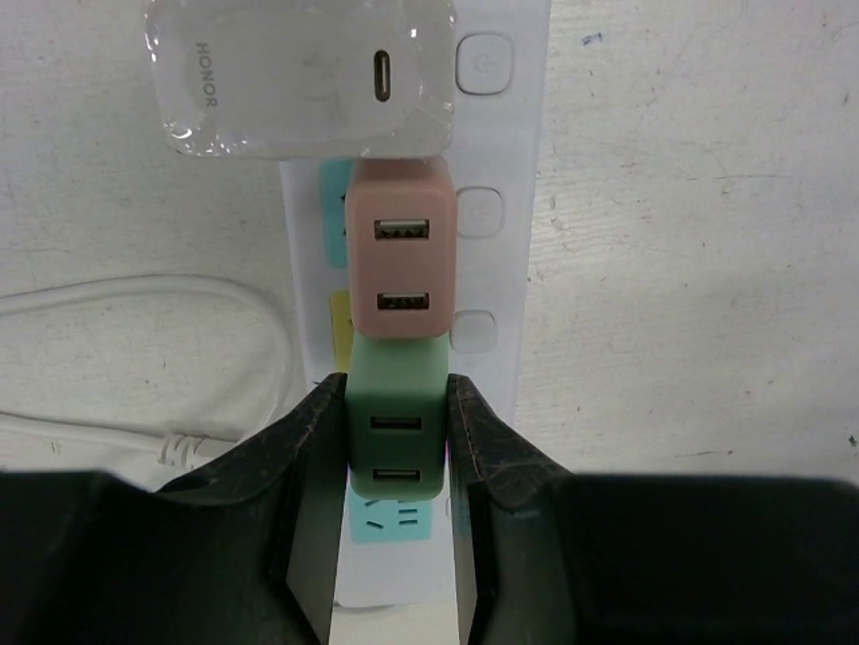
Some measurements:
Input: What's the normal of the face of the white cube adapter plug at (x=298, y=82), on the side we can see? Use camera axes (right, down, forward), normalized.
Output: (0.03, 0.44, -0.90)
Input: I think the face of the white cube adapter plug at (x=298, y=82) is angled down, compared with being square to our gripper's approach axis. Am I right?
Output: No.
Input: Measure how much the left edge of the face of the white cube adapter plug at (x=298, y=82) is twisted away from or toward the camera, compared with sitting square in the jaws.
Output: 1 deg toward.
